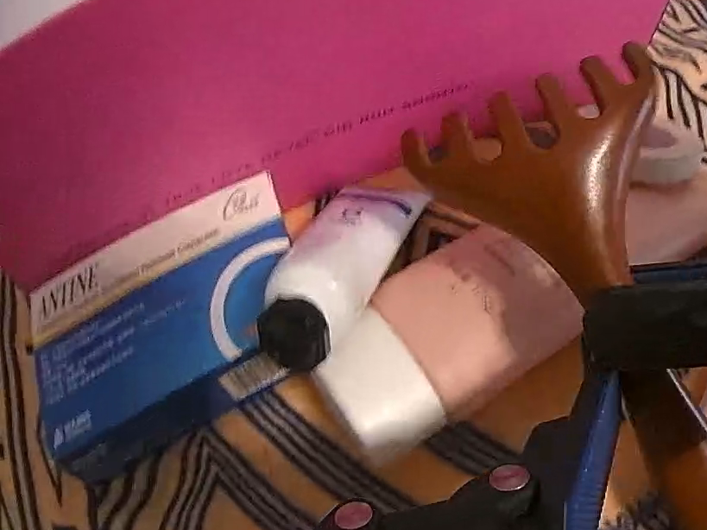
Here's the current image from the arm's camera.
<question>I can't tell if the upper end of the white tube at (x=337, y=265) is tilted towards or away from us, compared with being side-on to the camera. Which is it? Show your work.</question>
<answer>Ends: upper (x=412, y=179); lower (x=268, y=356)
Axis, lower to upper (right, down, forward): [0.40, -0.47, 0.79]
Result: Away</answer>
